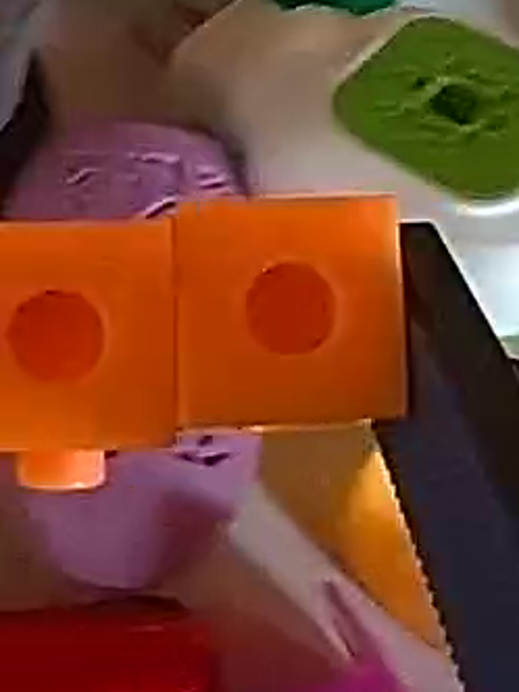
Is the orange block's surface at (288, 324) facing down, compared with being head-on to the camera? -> No
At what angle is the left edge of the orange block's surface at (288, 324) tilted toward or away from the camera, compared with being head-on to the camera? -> 2 degrees toward
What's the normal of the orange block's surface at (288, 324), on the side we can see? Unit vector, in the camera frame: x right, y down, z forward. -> (0.01, -0.17, -0.99)
